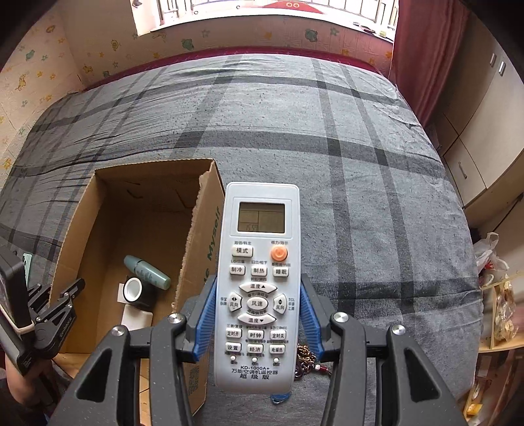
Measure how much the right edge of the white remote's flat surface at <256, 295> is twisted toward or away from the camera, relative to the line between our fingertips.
1° toward the camera
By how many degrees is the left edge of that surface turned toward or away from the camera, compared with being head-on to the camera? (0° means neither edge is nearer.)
1° away from the camera
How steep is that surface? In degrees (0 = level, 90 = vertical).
8°
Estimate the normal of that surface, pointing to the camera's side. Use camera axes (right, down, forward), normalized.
[0.00, -0.36, -0.93]
